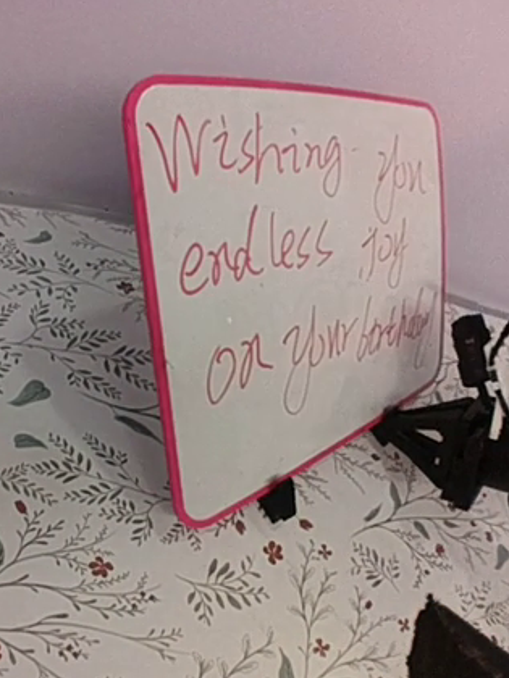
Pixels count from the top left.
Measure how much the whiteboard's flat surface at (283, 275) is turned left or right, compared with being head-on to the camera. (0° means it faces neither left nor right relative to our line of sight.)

right by 49 deg

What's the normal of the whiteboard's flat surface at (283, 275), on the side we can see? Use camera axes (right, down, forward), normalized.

(0.71, 0.16, -0.68)

